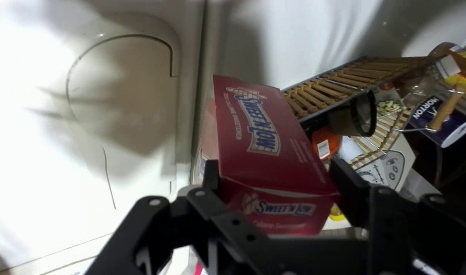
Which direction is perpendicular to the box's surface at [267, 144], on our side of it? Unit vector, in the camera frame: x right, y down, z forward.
x=0.23, y=-0.81, z=-0.54
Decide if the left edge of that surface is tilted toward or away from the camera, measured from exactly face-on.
toward
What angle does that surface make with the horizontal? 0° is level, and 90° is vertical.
84°
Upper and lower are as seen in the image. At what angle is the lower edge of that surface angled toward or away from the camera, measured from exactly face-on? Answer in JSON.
{"direction": "toward", "degrees": 57}
